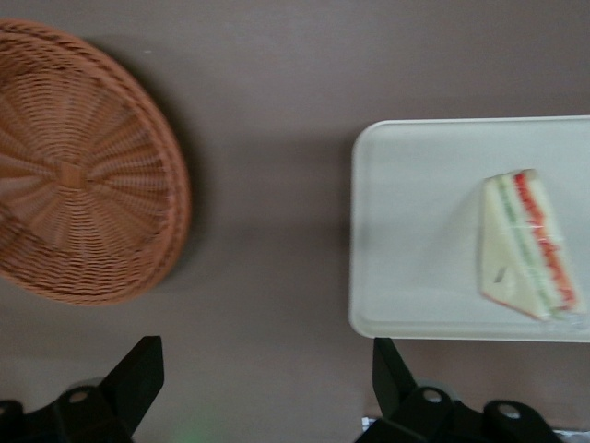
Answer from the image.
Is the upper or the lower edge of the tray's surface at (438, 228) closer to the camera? Upper
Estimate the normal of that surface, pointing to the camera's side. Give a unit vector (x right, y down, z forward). (-0.09, 0.36, -0.93)
